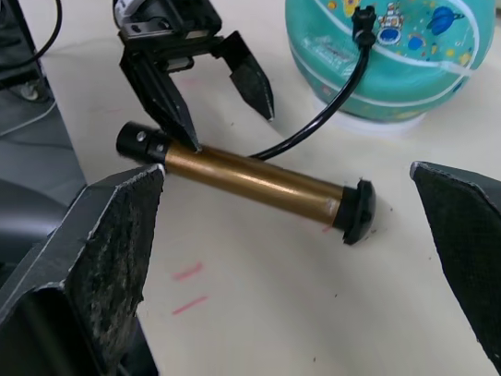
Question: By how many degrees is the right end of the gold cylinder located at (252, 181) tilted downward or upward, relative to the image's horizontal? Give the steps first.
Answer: Ends: right (338, 208); left (166, 154)
Result: 17 degrees down

